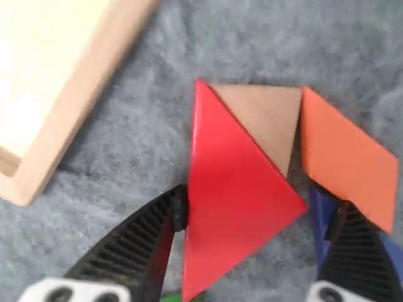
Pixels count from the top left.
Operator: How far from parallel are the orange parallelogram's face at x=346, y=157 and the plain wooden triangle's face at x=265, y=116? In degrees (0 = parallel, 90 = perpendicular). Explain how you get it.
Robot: Normal (right, down, forward): x=0.06, y=0.27, z=-0.96
Other normal: x=-0.03, y=0.30, z=-0.95
Result: 6°.
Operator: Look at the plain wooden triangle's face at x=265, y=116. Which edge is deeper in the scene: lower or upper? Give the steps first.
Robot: Normal (right, down, forward): x=-0.03, y=0.30, z=-0.95
Result: Lower.
